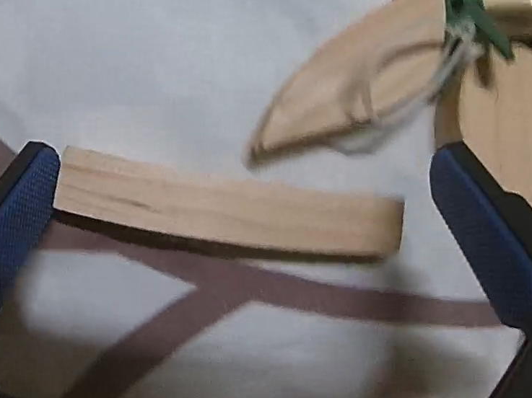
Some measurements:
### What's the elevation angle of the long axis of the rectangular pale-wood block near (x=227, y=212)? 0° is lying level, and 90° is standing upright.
4 degrees

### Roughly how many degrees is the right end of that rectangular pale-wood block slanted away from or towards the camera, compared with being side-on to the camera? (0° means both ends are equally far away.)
10 degrees away

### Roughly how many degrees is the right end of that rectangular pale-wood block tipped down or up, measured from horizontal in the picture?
9 degrees down

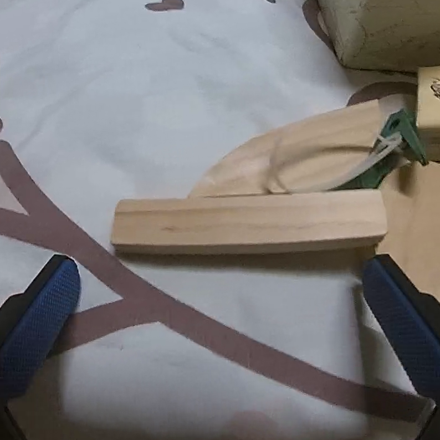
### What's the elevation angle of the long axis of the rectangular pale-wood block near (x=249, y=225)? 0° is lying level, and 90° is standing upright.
11 degrees

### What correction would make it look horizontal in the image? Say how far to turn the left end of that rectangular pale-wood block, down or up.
turn it 2 degrees up

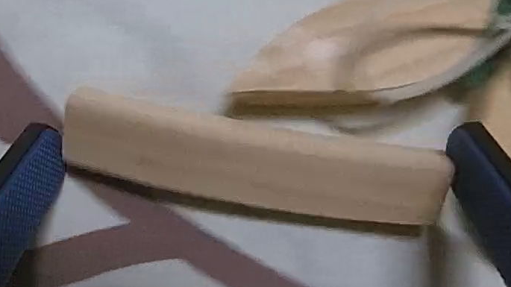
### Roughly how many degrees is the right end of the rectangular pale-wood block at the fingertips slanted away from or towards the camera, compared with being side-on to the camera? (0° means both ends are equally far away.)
5 degrees away

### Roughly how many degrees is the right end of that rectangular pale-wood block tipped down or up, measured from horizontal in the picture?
10 degrees down

